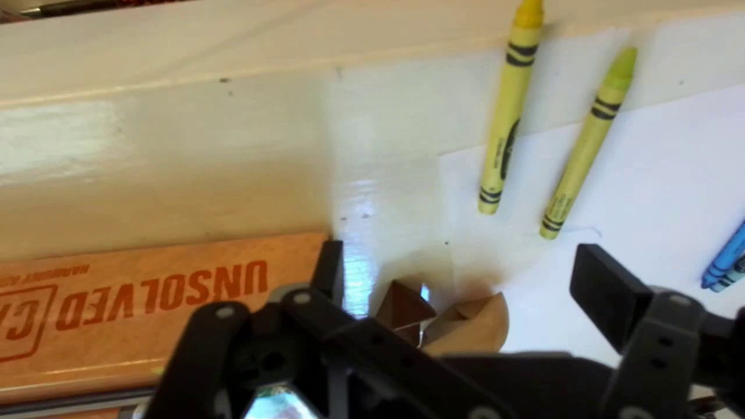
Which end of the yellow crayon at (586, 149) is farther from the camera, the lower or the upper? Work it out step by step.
Ends: upper (633, 48); lower (545, 238)
Axis, lower to upper (right, down, forward): x=0.00, y=-0.69, z=-0.72
Result: the lower end
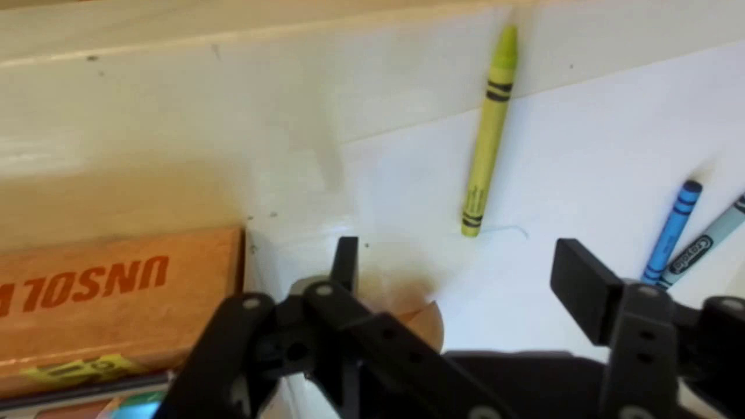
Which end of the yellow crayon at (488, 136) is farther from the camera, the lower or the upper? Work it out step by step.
Ends: upper (511, 25); lower (468, 236)
Axis, lower to upper (right, down, forward): x=0.00, y=-0.76, z=-0.65
Result: the lower end
